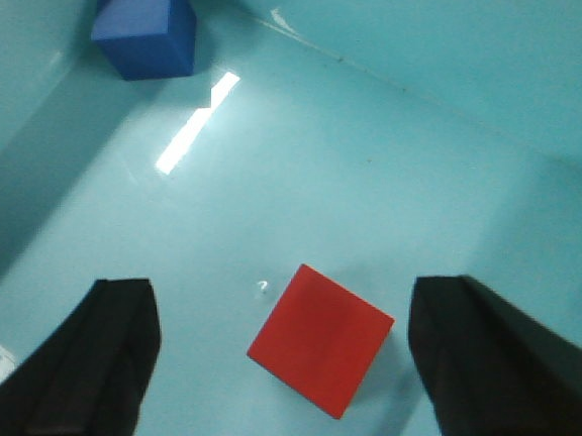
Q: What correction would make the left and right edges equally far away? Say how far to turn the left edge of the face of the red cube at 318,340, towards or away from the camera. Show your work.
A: Normal (right, down, forward): (-0.09, -0.30, -0.95)
Result: Turn it towards the camera by 2°.
